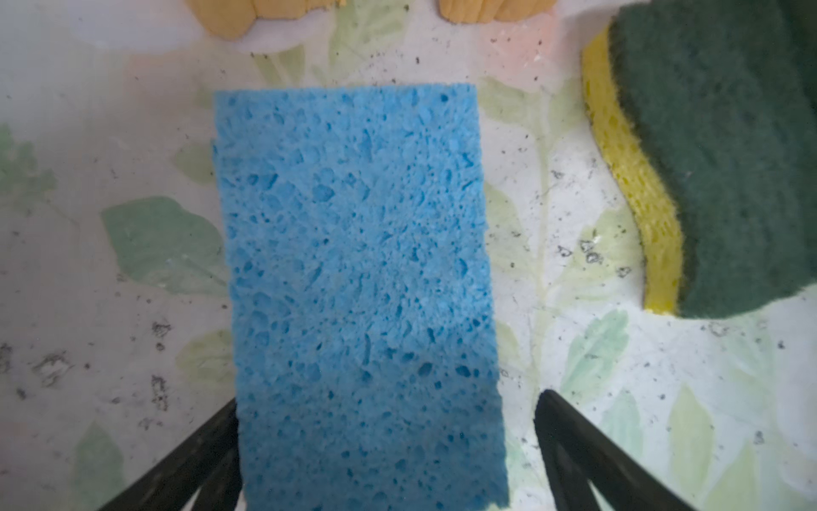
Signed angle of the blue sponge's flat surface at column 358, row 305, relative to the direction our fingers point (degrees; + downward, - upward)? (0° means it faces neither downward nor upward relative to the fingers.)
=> -28
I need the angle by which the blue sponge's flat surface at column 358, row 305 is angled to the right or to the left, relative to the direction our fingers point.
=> 6 deg to the right
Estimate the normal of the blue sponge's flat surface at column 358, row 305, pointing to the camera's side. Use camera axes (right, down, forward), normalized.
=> (0.14, 0.00, -0.99)
